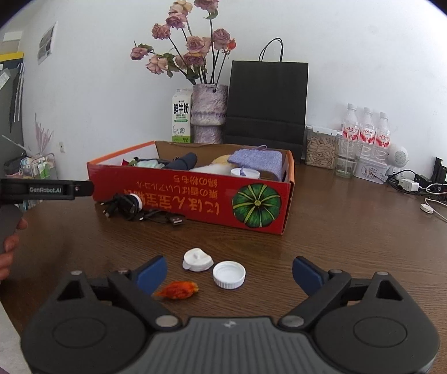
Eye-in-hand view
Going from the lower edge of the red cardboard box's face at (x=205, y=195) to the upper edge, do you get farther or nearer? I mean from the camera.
nearer
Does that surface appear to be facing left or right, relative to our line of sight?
left
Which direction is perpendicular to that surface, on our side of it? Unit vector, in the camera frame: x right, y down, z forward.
(-0.27, 0.38, -0.89)
